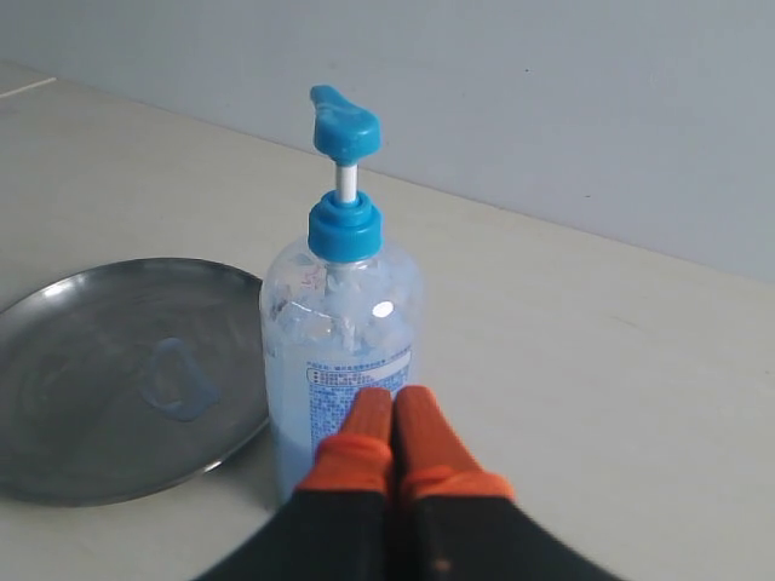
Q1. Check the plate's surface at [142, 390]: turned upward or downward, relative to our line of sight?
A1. up

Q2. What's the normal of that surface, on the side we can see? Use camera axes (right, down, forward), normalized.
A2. [0.06, -0.77, -0.64]

